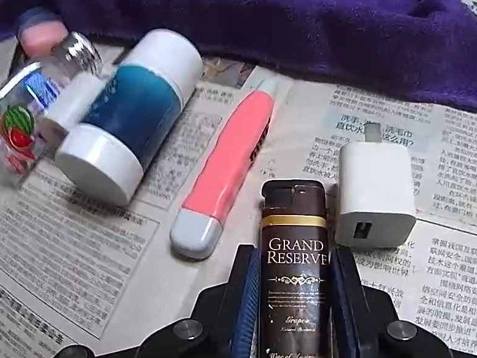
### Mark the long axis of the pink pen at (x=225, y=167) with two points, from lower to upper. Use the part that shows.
(x=183, y=255) and (x=270, y=80)

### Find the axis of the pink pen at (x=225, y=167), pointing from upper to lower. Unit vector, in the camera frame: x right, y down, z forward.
x=-0.38, y=0.81, z=-0.44

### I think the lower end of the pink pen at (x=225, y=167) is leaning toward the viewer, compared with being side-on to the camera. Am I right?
Yes

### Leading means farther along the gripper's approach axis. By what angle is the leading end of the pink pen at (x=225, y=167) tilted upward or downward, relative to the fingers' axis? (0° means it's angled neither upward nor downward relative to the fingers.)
41 degrees up

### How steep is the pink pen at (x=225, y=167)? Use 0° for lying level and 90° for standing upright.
1 degree

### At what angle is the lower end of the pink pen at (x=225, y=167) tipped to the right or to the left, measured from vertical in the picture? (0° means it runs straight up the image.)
26 degrees left

